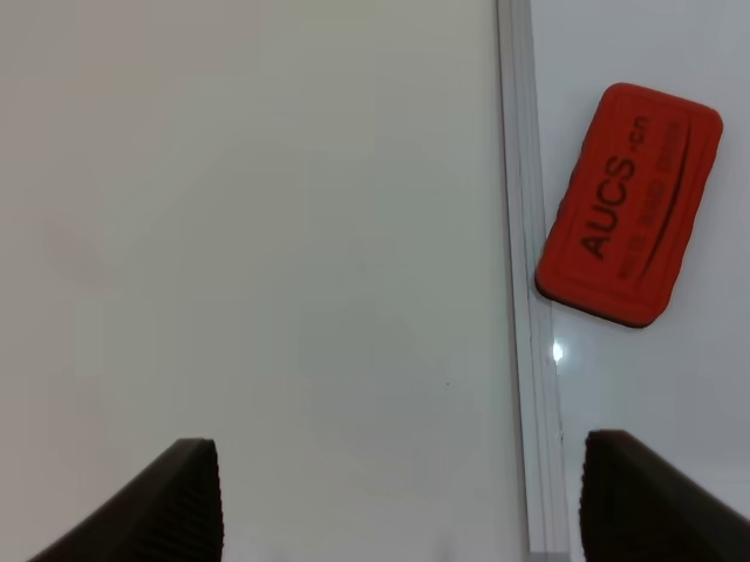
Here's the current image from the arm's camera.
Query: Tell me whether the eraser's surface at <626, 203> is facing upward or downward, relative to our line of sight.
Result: Upward.
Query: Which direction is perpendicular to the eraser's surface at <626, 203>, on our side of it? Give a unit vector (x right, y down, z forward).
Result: x=-0.11, y=-0.27, z=-0.96
